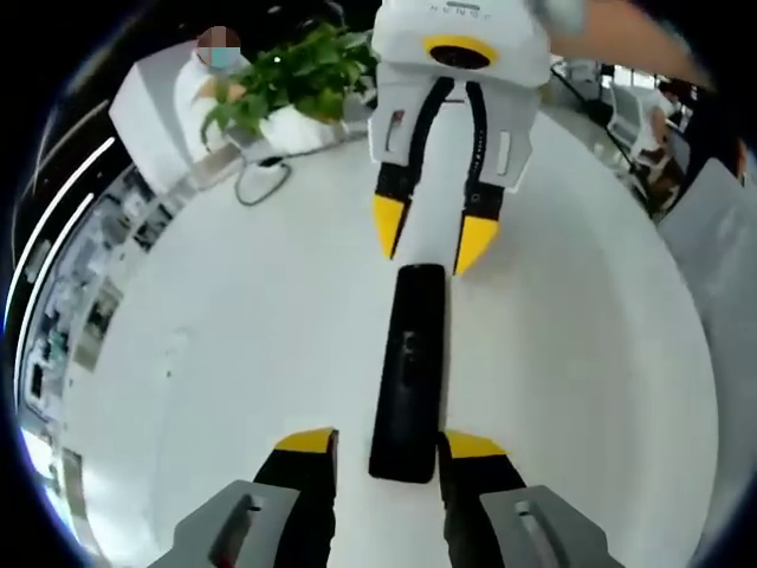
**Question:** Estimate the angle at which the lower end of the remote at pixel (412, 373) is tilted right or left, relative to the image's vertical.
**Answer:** 5 degrees left

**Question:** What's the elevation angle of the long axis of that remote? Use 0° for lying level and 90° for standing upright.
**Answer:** 2 degrees

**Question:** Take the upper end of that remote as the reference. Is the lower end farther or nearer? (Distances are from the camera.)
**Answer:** nearer

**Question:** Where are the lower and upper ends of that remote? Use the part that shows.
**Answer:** (401, 481) and (419, 263)

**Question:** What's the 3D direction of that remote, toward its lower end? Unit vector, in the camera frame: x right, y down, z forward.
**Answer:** (-0.13, 0.83, -0.55)

